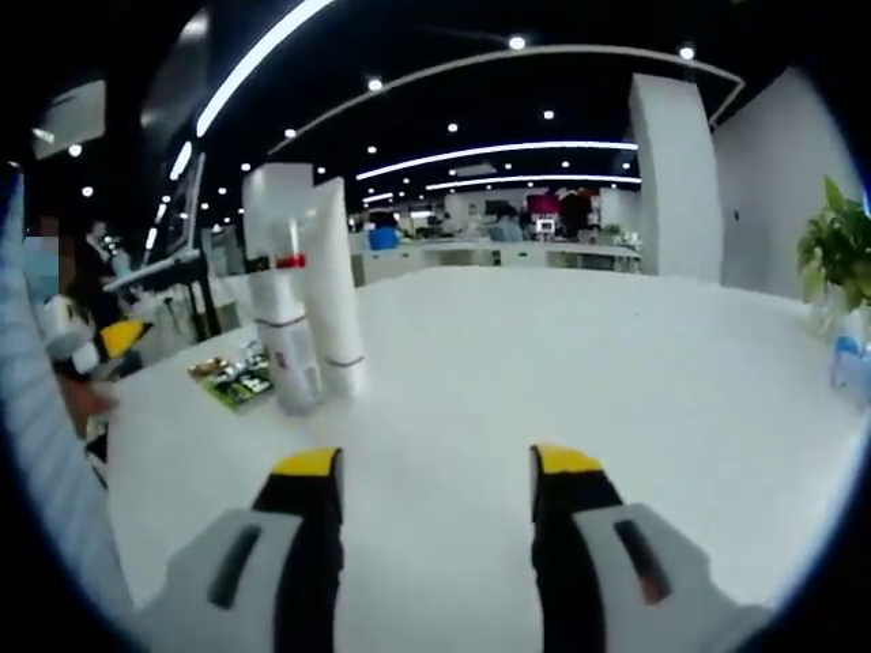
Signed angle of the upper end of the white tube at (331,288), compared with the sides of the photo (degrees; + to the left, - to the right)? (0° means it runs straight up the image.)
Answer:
5
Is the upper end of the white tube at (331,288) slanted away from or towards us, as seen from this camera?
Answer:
Towards us
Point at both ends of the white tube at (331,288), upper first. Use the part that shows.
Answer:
(327,179) and (345,396)
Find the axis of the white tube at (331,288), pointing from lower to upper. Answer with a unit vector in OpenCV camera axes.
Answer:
[-0.01, -0.95, -0.31]
